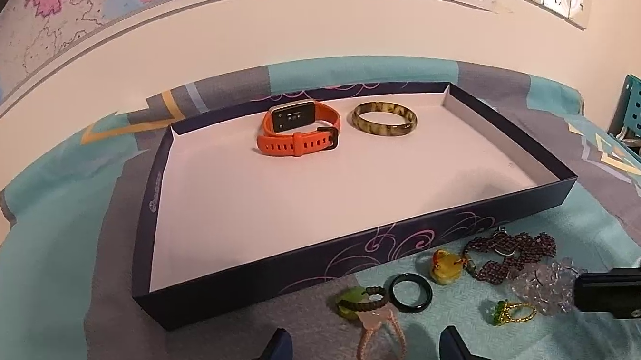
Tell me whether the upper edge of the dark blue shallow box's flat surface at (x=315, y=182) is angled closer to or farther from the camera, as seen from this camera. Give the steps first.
Normal (right, down, forward): x=-0.03, y=-0.79, z=-0.61
Result: farther from the camera
